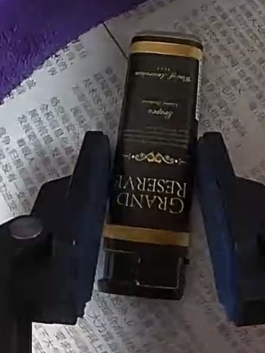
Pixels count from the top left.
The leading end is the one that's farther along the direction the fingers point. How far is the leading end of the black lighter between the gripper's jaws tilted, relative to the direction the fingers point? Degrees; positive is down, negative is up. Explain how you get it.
Ends: upper 166,34; lower 140,296
Axis, lower to upper (right, down, forward): (0.11, -0.99, 0.13)
Fingers: (0.03, -0.56, 0.83)
Result: -48
